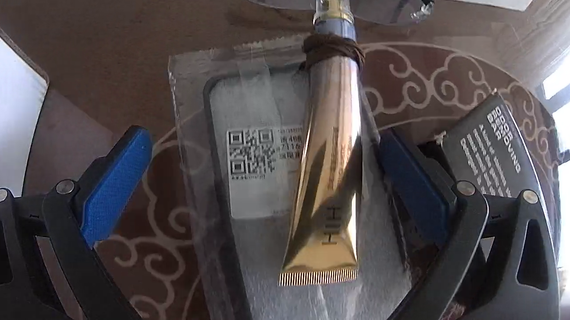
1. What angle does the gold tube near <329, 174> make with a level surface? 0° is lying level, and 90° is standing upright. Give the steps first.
Ends: upper <334, 56>; lower <315, 288>
Axis, lower to upper (right, down, forward): [0.09, -1.00, 0.02]
Up: [0.10, -0.17, -0.98]
Result: 9 degrees
